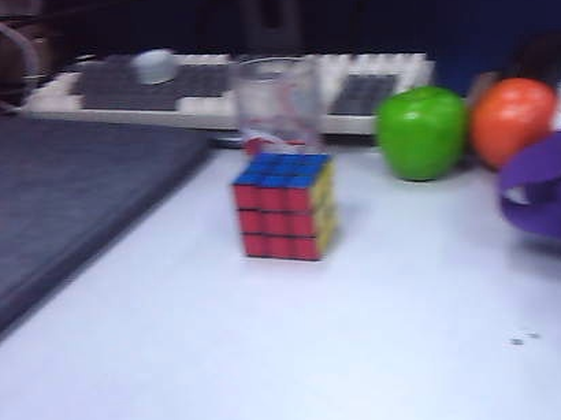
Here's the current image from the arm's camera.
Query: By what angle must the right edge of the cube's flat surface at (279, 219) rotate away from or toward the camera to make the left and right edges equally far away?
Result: turn it away from the camera by 20°
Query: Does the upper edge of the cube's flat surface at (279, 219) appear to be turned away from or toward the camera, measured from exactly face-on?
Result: toward the camera
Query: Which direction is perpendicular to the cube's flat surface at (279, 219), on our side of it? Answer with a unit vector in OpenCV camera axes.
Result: x=-0.31, y=0.45, z=-0.84
